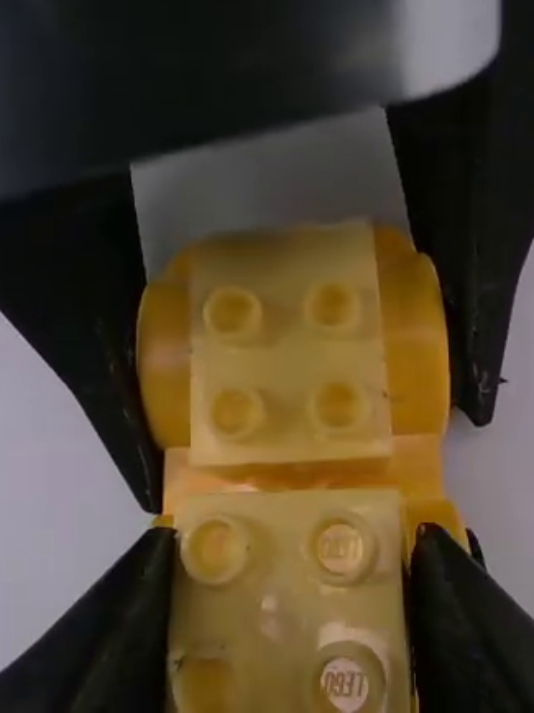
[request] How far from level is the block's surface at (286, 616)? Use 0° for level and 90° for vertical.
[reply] 2 degrees
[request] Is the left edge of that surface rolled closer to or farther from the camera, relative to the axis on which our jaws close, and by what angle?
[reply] 5 degrees farther
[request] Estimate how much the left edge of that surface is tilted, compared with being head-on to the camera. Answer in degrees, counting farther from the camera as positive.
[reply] 6
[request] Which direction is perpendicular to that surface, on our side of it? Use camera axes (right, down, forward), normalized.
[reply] x=-0.13, y=-0.31, z=-0.94
